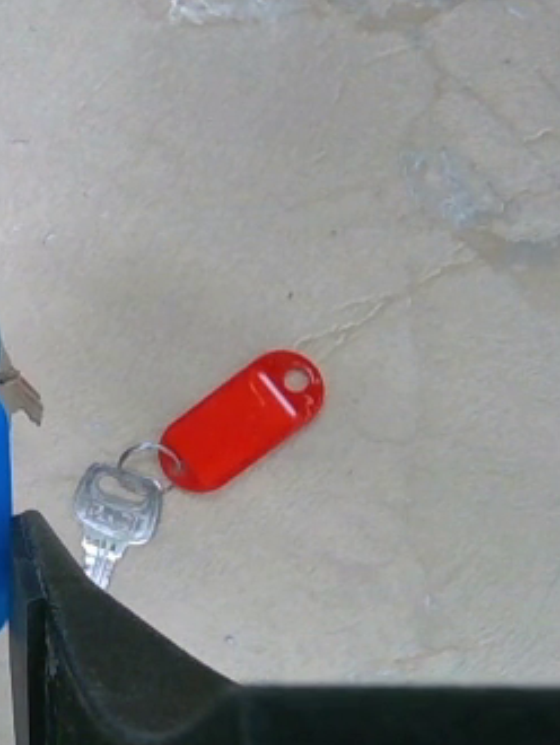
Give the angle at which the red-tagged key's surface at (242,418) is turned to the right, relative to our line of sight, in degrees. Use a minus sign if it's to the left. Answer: 0
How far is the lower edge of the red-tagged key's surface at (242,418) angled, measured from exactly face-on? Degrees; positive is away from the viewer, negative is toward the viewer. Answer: -1
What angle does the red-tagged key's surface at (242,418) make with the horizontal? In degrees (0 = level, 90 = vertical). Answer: 5°
